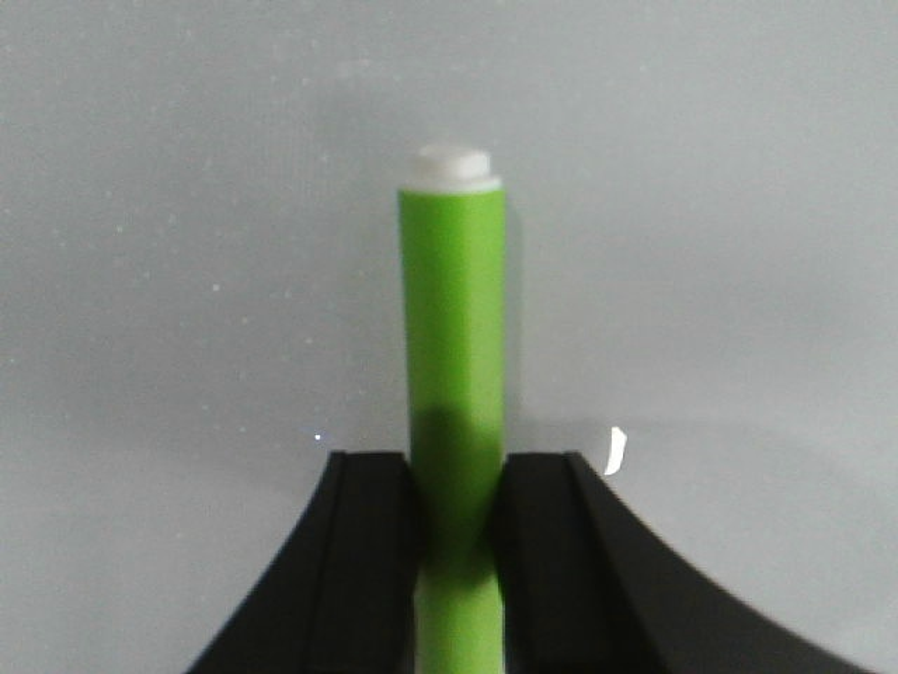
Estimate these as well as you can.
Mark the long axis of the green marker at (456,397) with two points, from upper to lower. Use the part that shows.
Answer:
(451,146) and (460,673)
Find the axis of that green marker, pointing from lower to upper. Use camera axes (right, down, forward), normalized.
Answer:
(-0.02, -0.92, -0.39)
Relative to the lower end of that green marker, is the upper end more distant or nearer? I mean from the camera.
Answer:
nearer
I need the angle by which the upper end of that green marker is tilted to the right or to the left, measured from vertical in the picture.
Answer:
1 deg to the left
